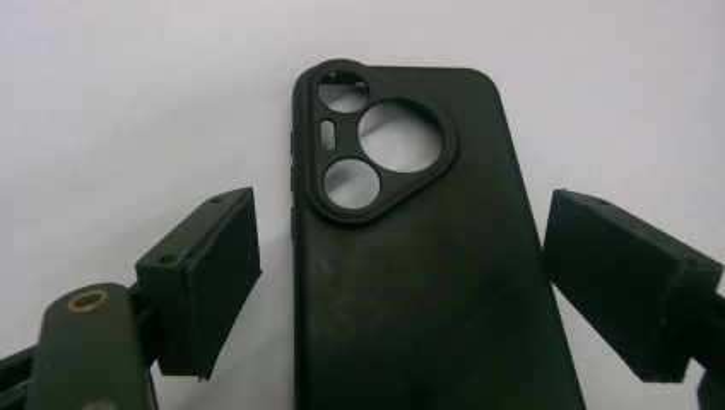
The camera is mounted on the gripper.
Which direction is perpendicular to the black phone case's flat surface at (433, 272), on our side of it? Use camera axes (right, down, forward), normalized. (0.10, -0.38, -0.92)
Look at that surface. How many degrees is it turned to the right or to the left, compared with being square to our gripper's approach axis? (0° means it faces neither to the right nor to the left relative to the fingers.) 8 deg right
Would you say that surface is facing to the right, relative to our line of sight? yes
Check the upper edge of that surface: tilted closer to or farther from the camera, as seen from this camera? farther
